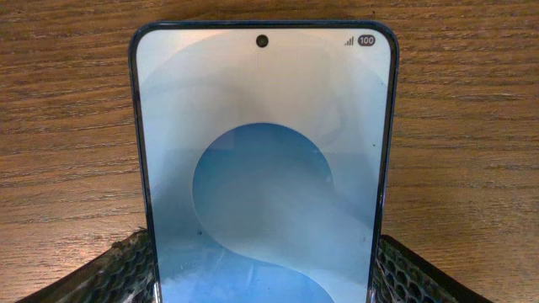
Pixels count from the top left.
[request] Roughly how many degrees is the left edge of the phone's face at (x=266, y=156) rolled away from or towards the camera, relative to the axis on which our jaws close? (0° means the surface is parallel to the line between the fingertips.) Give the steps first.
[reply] Normal (right, down, forward): [-0.02, 0.24, -0.97]
Line between the fingertips: [1.00, 0.01, 0.00]
Result: away from the camera by 1 degree
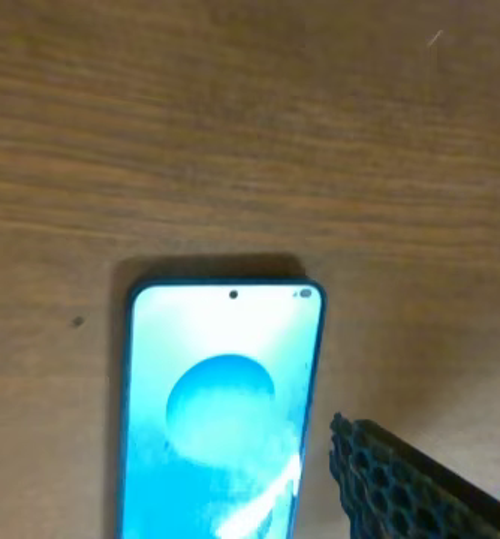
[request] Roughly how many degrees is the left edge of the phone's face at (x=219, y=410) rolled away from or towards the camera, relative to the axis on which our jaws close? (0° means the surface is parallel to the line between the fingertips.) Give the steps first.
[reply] Normal (right, down, forward): [0.38, 0.24, -0.89]
Line between the fingertips: [0.98, 0.01, 0.18]
Result: towards the camera by 13 degrees
